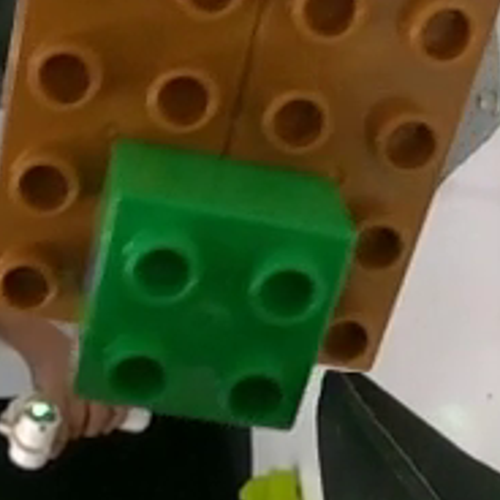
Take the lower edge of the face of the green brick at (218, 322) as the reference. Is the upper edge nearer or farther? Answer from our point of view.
Nearer
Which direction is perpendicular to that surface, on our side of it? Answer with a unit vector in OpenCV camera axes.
(0.02, 0.44, -0.90)
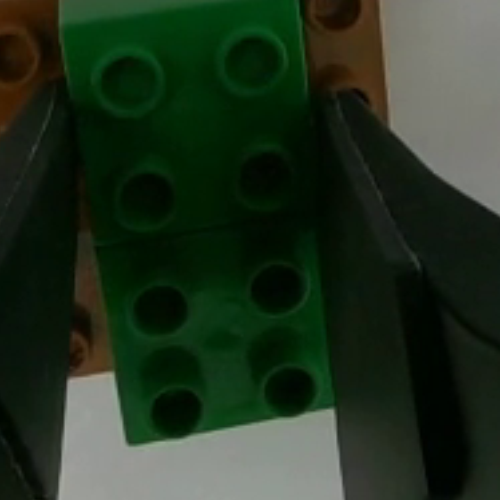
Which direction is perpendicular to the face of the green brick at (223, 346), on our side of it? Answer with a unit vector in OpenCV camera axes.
(0.10, 0.47, -0.88)
